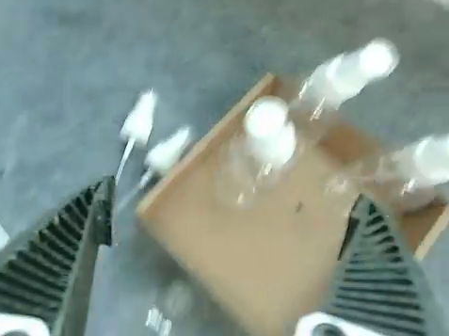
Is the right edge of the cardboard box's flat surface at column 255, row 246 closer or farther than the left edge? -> Farther
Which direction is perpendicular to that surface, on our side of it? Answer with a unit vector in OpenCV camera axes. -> x=0.14, y=-0.25, z=-0.96
